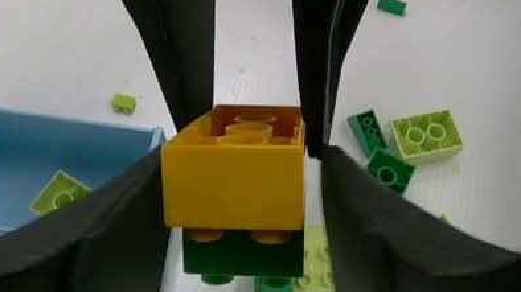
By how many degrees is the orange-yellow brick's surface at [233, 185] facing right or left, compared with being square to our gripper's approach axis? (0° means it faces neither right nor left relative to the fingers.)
Left by 6 degrees.
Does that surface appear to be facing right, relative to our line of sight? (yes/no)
No.
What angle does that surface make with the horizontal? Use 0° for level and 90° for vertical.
39 degrees.
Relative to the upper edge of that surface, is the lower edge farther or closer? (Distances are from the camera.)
Farther.
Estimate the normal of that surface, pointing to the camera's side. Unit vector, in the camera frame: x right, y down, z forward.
x=-0.09, y=0.27, z=-0.96
